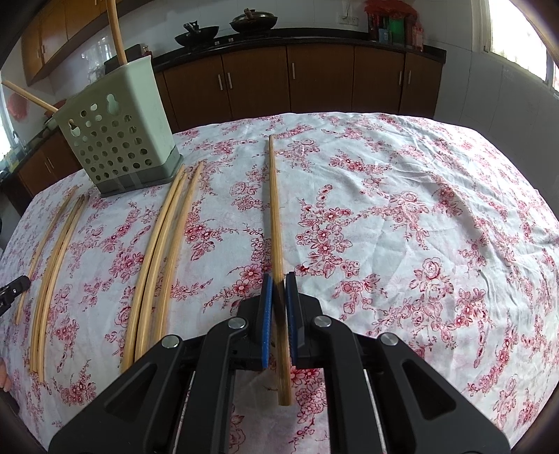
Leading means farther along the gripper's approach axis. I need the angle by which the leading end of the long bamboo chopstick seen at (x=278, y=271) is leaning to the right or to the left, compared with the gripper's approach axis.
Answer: 3° to the left
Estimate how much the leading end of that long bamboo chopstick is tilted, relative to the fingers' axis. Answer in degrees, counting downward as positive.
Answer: -35
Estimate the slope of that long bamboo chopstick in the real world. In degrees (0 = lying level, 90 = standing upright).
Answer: 1°
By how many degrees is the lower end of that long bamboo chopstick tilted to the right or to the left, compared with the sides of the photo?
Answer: 3° to the right
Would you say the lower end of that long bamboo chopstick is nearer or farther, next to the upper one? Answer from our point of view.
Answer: nearer
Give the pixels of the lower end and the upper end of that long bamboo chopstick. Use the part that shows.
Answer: (x=285, y=405) and (x=271, y=135)
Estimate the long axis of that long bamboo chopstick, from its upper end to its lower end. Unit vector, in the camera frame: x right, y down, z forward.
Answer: [0.05, 0.76, -0.65]
